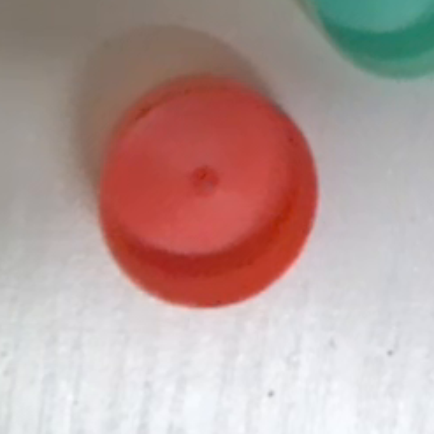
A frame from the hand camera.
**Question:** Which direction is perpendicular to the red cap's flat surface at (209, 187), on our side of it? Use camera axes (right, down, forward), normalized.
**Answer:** x=0.15, y=0.28, z=-0.95

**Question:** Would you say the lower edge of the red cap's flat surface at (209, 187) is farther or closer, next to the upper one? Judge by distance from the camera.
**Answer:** Farther

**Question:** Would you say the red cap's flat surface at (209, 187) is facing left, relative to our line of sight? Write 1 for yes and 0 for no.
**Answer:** 0

